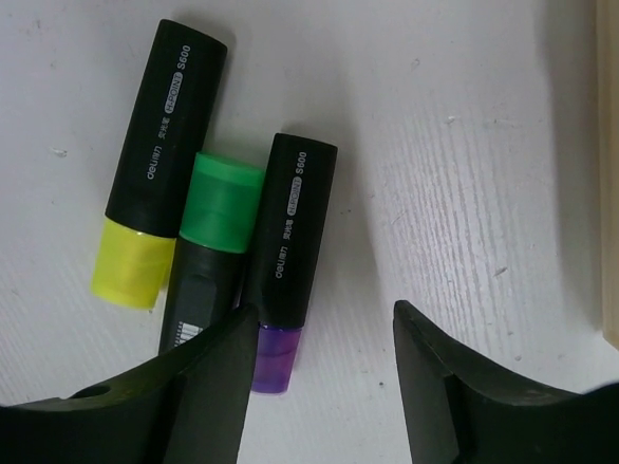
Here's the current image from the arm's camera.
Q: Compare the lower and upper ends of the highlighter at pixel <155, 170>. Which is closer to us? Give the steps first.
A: Ends: upper <192, 29>; lower <120, 304>
Axis, lower to upper (right, down, forward): (0.33, -0.92, -0.19)
Result: Upper.
